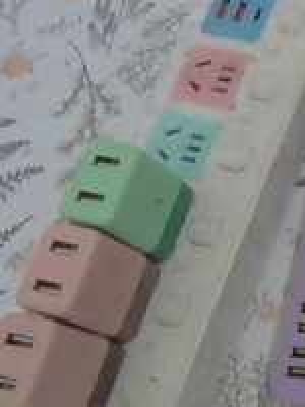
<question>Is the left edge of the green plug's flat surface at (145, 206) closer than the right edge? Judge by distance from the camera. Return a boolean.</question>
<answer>True</answer>
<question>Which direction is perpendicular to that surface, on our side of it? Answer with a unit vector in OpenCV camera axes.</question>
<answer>(0.78, 0.14, -0.62)</answer>
